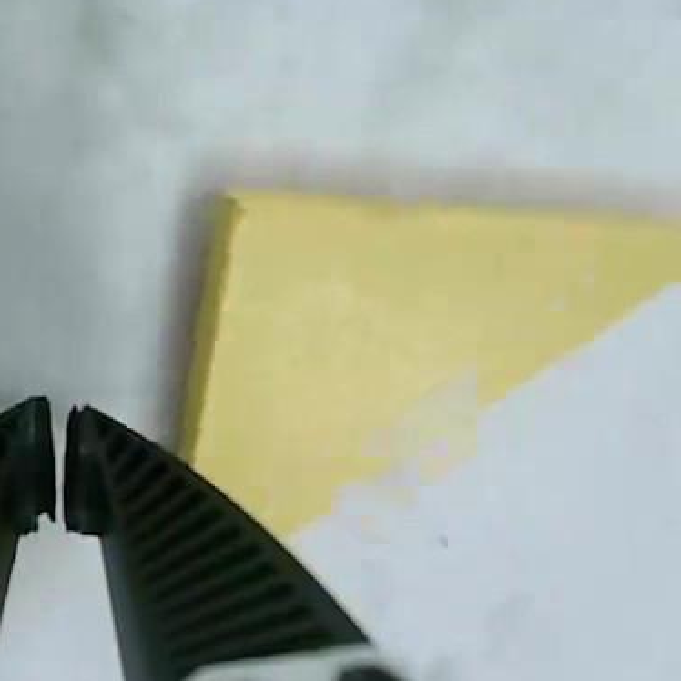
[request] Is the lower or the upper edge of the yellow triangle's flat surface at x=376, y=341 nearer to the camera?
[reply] the upper edge
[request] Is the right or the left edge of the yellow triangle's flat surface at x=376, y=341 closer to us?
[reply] the left edge
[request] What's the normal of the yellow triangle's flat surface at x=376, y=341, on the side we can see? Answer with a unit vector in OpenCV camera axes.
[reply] [0.30, 0.42, -0.86]
